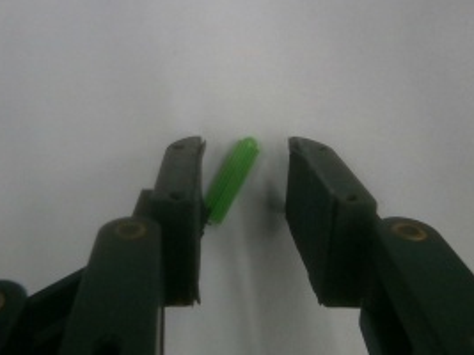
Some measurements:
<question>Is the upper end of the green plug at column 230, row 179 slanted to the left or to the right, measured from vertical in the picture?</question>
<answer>Right</answer>
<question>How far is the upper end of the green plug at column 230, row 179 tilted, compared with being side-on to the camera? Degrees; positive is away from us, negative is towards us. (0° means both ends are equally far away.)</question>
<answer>-5</answer>
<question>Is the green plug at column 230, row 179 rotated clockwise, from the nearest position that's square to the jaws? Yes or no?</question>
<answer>Yes</answer>
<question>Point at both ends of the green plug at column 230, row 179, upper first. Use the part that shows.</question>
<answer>column 252, row 138 and column 207, row 221</answer>
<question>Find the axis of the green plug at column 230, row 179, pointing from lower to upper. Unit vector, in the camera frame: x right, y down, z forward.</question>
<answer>x=0.47, y=-0.88, z=-0.07</answer>
